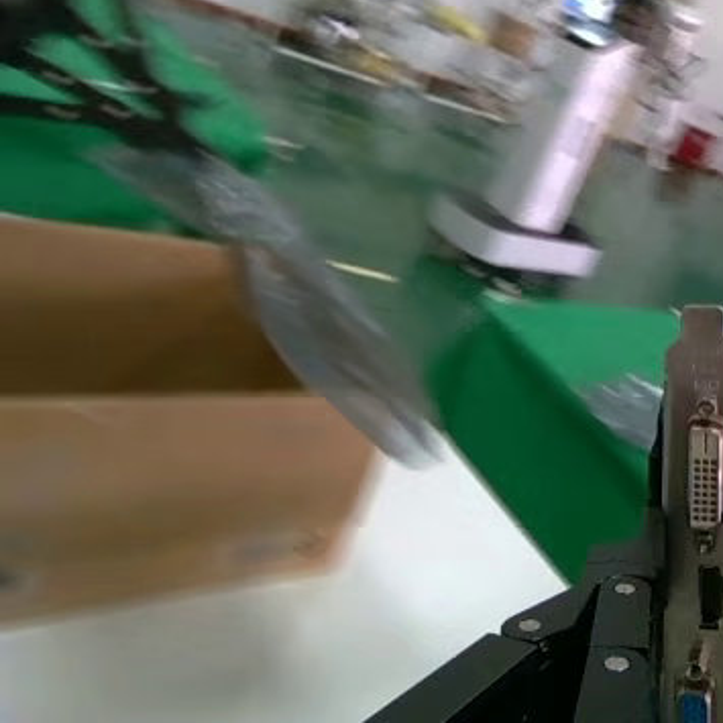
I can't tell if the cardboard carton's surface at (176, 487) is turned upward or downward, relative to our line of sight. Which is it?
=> Downward
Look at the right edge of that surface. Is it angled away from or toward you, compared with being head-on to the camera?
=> Away from me
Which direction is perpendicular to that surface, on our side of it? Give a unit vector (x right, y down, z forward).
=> [0.39, 0.56, -0.73]
